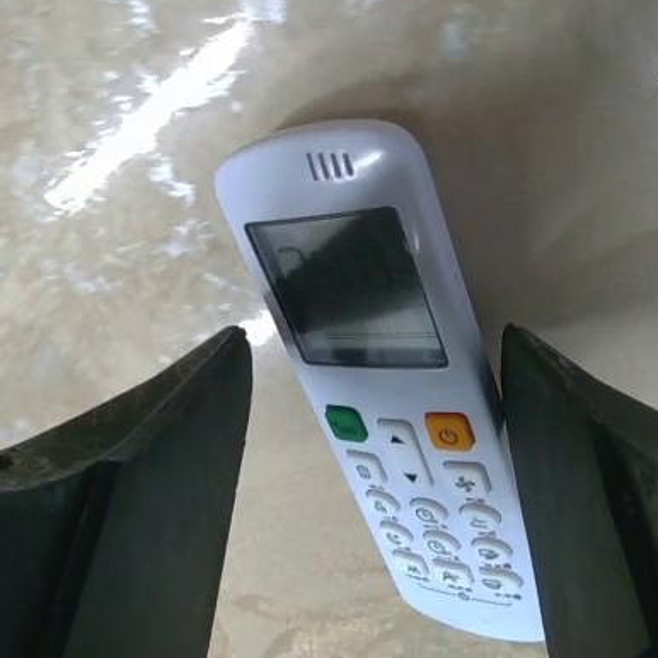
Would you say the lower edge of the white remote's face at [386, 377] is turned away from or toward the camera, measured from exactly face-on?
Away
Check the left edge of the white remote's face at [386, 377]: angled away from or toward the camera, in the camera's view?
Away
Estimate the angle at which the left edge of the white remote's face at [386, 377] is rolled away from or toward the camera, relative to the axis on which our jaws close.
Away by 19 deg
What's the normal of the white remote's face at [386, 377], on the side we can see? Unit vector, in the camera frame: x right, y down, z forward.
[-0.39, 0.58, -0.72]
